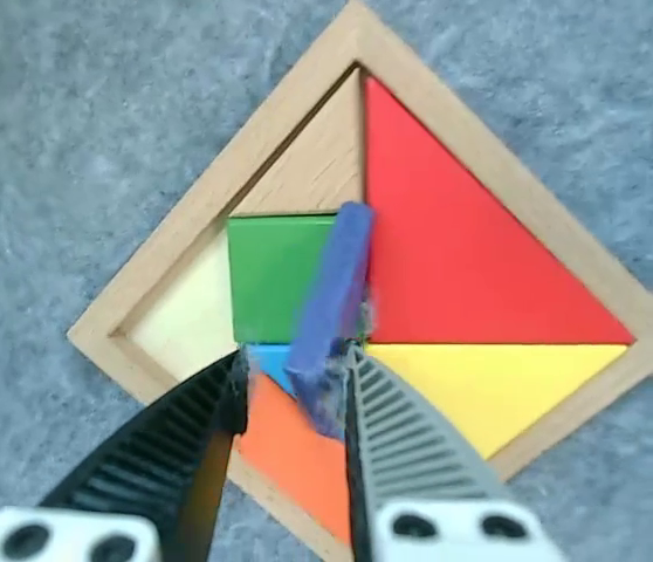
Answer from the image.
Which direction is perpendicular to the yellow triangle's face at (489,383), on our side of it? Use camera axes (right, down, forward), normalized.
(-0.01, 0.25, -0.97)
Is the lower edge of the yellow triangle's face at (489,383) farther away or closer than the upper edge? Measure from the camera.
Farther away.
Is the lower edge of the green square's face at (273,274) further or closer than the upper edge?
Further.
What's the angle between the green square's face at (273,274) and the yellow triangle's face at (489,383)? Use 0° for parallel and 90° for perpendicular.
2 deg.
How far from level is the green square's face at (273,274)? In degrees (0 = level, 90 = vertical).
2 deg.
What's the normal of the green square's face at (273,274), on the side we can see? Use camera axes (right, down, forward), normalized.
(-0.06, 0.25, -0.97)
